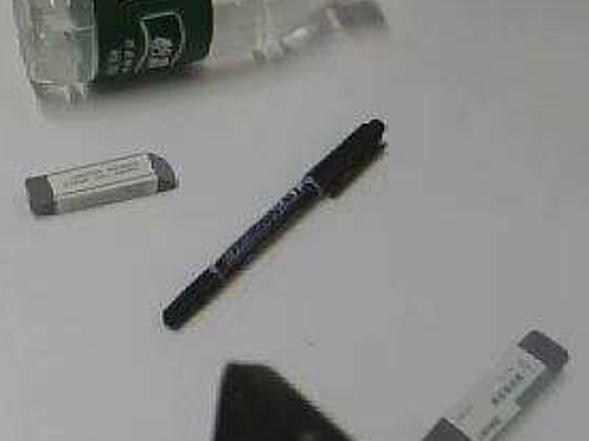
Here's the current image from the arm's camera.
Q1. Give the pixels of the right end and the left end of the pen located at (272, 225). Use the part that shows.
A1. (385, 124) and (165, 322)

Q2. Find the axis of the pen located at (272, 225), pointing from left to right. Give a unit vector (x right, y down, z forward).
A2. x=0.60, y=-0.58, z=0.56

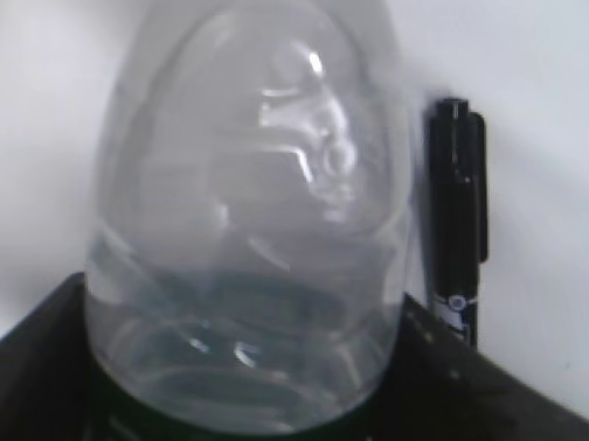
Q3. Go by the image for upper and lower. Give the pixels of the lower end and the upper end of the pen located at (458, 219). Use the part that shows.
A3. (455, 344) and (461, 98)

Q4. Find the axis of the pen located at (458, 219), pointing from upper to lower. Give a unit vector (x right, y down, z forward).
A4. x=0.04, y=0.94, z=0.35

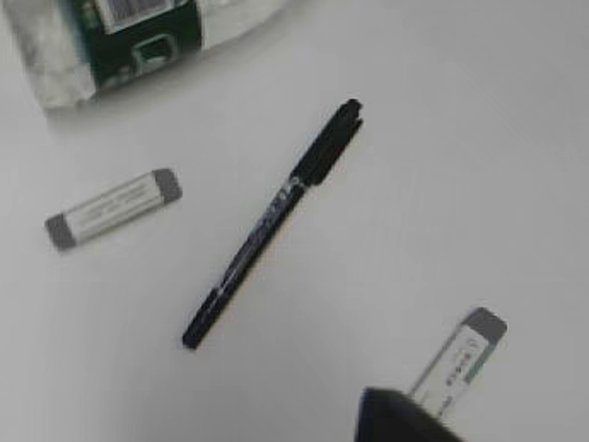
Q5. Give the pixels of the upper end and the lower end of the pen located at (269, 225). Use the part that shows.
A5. (358, 102) and (184, 344)

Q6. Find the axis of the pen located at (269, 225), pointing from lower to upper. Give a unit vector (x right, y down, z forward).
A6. x=0.56, y=-0.80, z=0.24

